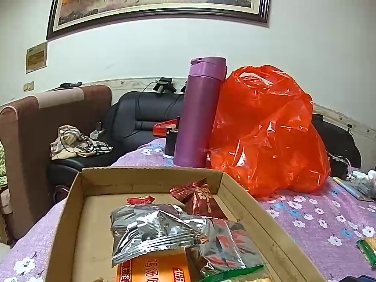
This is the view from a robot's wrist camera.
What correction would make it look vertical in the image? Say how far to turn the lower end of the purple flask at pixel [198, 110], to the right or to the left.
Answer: Turn it right by 11 degrees
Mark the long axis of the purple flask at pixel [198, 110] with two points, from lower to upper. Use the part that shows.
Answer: [188, 167] and [210, 55]
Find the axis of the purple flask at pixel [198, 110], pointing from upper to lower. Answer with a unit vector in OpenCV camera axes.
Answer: x=-0.16, y=0.98, z=0.08
